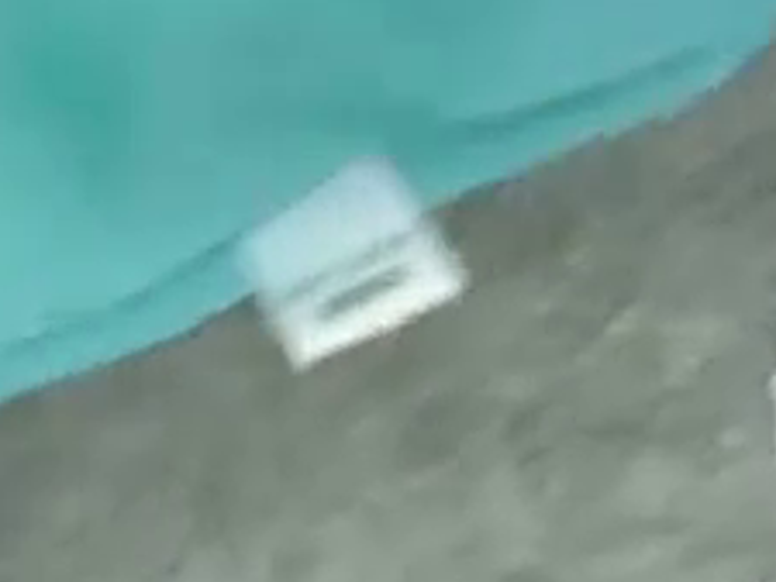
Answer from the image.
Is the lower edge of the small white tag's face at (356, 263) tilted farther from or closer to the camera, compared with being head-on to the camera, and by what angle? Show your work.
Normal (right, down, forward): (0.25, 0.59, -0.77)
Result: farther by 36 degrees

